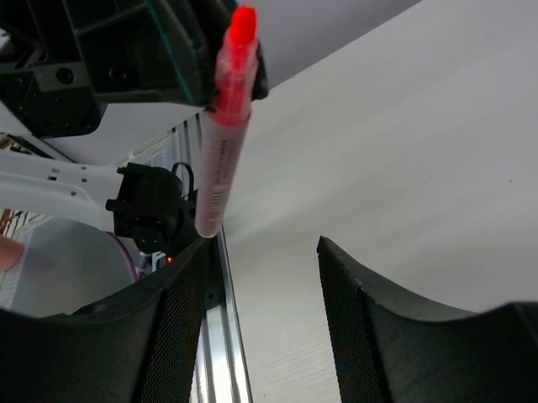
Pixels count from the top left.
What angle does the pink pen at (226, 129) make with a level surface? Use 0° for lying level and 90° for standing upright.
52 degrees.
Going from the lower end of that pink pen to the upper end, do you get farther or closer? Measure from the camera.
Closer.
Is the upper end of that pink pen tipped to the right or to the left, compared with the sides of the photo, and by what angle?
To the right by 9 degrees.
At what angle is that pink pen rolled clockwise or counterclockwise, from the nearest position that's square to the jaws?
Clockwise by 12 degrees.
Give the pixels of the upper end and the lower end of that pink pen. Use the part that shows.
(245, 6) and (210, 238)
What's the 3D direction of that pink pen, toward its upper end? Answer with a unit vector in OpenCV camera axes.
(0.21, -0.59, -0.78)
